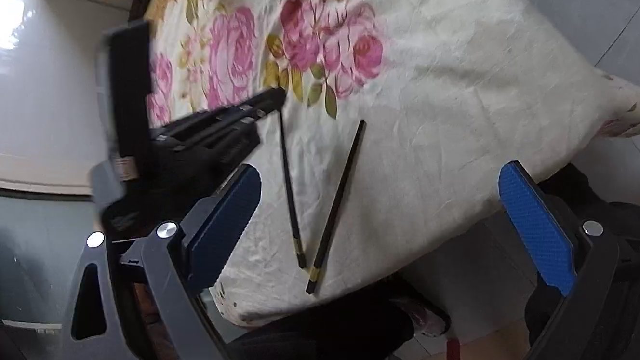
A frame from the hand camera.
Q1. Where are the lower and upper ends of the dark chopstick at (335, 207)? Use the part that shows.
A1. (308, 294) and (363, 120)

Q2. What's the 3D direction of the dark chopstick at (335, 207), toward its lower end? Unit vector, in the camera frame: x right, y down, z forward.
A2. [-0.26, 0.89, 0.37]

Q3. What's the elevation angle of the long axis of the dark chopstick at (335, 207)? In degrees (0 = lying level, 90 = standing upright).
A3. 1°

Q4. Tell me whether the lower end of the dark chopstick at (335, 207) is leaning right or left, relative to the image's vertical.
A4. Left

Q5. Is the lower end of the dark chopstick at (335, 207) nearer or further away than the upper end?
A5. Further away

